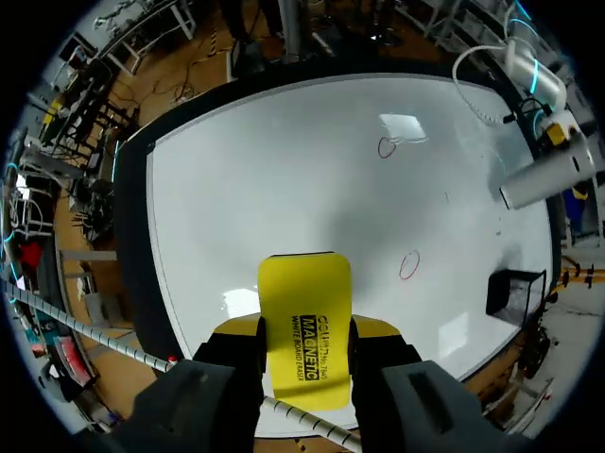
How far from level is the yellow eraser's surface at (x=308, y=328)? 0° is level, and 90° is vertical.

2 deg

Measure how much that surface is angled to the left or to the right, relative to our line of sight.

0 deg

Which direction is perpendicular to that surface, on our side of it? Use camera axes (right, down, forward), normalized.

x=-0.03, y=-0.13, z=-0.99

